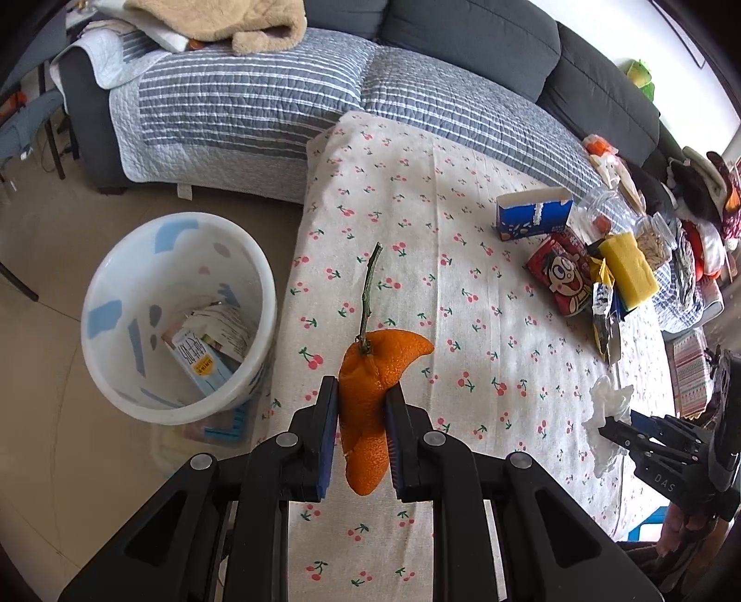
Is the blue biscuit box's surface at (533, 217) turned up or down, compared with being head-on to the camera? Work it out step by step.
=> Normal (right, down, forward): x=0.06, y=0.88, z=-0.47
Result: Down
